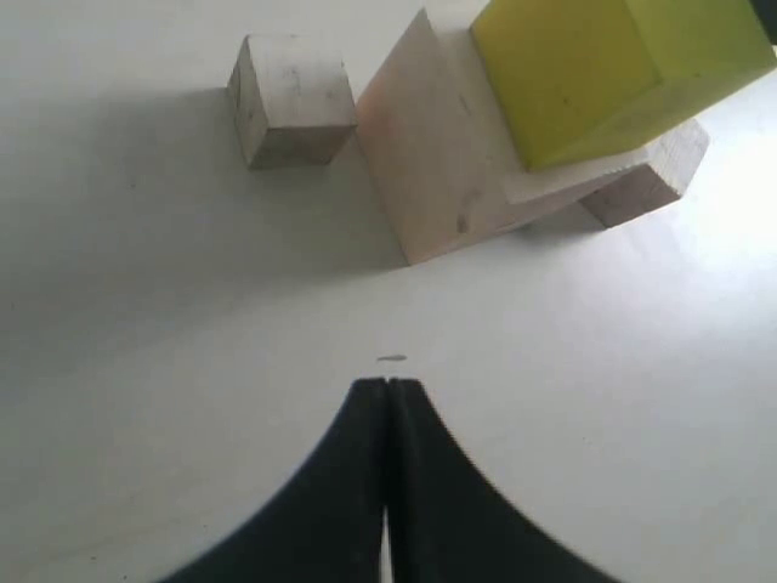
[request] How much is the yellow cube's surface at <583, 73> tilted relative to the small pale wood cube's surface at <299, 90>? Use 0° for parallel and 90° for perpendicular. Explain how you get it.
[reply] Normal (right, down, forward): [-0.84, 0.28, -0.47]
Other normal: [0.40, -0.23, -0.89]
Result: 89°
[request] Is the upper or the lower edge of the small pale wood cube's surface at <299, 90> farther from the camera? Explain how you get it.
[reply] Normal (right, down, forward): [0.40, -0.23, -0.89]
Result: upper
